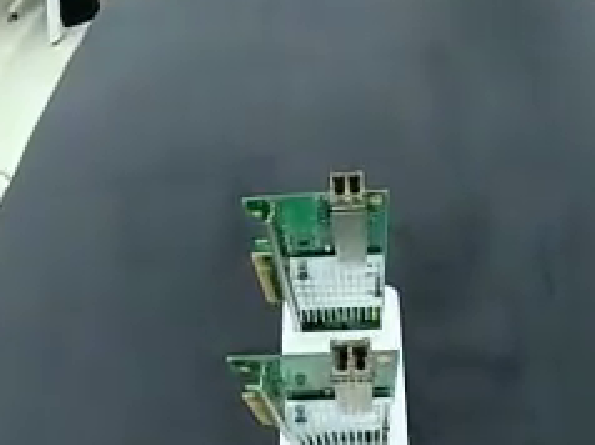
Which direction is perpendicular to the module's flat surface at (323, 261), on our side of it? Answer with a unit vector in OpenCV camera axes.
x=-0.07, y=0.77, z=-0.63
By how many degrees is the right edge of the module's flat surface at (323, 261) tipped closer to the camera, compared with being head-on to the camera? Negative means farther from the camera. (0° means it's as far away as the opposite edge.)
4
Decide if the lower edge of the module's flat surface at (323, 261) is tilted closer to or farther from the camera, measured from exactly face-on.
farther
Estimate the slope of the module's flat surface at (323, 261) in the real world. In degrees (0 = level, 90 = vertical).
87°
